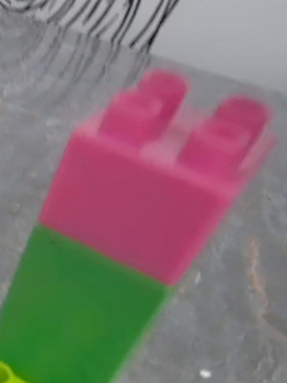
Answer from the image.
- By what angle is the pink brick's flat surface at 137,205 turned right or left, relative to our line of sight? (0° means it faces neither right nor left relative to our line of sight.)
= left by 16°
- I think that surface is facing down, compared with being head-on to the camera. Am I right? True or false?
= true
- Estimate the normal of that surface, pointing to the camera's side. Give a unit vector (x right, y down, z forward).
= [-0.27, 0.25, -0.93]
